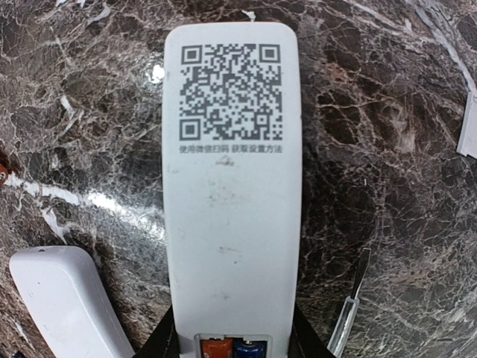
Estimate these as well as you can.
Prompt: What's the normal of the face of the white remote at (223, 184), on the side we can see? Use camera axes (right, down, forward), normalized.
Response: x=-0.02, y=0.11, z=-0.99

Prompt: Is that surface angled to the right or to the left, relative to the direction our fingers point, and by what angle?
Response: to the left by 3°

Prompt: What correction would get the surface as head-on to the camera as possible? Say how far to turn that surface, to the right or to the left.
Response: turn it to the right by 4°

